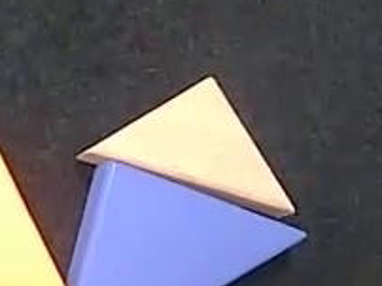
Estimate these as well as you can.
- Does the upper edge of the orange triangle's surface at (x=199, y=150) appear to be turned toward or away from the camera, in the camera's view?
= away from the camera
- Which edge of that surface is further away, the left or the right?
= the right edge
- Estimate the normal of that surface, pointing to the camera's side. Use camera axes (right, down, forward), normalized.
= x=0.44, y=-0.20, z=-0.88
